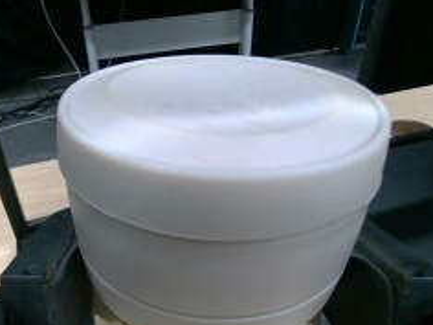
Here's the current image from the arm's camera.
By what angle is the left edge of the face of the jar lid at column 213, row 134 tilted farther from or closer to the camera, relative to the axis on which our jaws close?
0°
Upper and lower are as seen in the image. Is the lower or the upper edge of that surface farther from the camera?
Upper
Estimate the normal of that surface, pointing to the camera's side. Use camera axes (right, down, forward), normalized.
(0.07, -0.85, -0.53)
